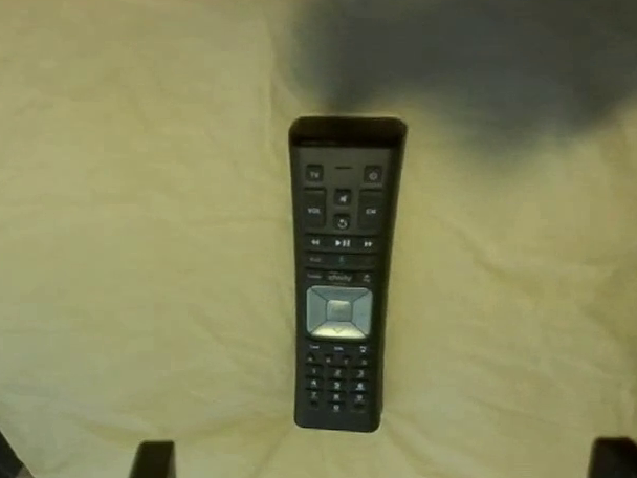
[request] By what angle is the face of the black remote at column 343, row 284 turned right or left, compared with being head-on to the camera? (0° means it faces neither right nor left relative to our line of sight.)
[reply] Left by 1 degree
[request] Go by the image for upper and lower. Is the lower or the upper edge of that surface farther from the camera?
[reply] Lower
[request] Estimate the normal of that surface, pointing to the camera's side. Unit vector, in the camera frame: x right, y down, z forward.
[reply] (-0.03, 0.52, -0.85)
